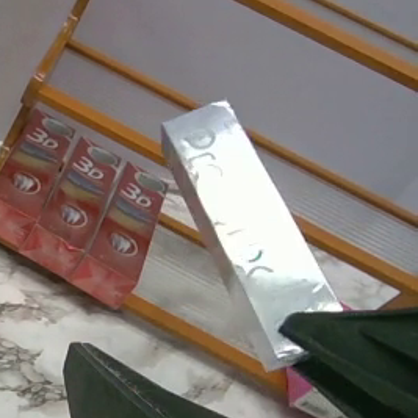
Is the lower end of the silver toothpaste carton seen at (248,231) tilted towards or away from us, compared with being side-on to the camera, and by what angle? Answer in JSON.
{"direction": "towards", "degrees": 14}
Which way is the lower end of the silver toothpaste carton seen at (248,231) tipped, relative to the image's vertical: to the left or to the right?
Right.
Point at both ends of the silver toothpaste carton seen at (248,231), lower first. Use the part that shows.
(309,359) and (189,110)
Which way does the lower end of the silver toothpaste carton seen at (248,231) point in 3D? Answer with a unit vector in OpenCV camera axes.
(0.39, 0.88, -0.29)
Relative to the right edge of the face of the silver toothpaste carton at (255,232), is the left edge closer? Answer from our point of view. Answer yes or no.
Yes.
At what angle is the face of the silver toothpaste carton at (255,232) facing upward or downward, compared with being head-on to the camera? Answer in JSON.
{"direction": "up", "degrees": 21}
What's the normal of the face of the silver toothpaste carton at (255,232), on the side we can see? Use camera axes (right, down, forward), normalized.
(0.17, -0.38, -0.91)
